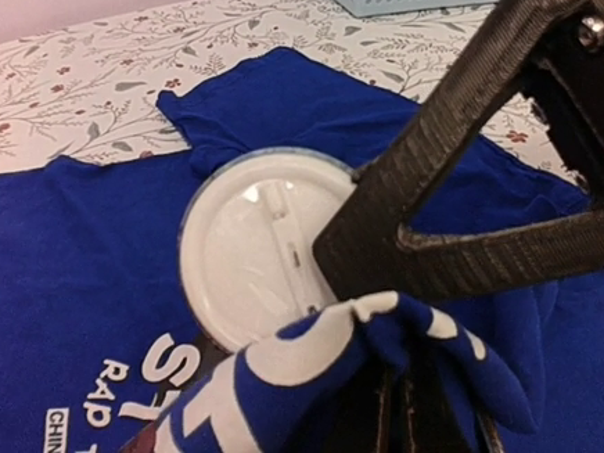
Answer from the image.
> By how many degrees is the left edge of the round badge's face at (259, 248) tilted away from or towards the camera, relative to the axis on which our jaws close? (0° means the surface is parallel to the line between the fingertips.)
1 deg towards
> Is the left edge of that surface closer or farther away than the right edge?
farther away
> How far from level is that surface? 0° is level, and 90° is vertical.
42 deg
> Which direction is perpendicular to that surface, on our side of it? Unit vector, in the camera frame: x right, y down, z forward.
x=-0.17, y=-0.04, z=-0.98
